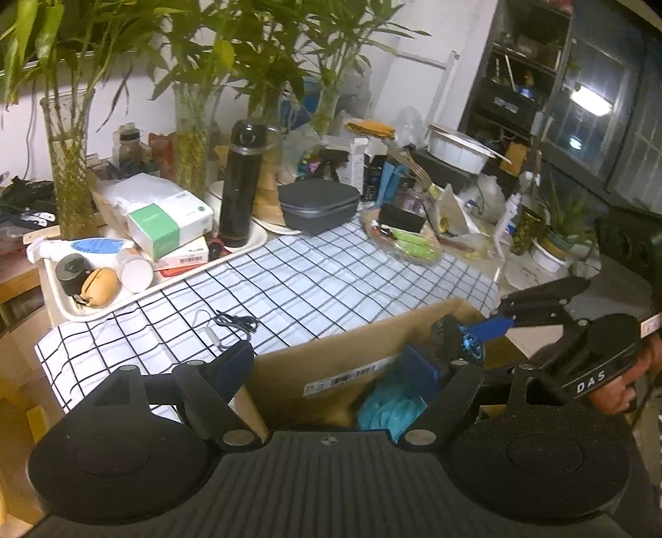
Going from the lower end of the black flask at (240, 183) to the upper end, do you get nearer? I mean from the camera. yep
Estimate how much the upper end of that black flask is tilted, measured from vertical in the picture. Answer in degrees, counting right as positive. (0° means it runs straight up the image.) 9
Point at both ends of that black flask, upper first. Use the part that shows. (252, 121) and (232, 247)
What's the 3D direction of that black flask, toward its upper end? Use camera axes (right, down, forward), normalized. [0.27, -0.79, -0.55]
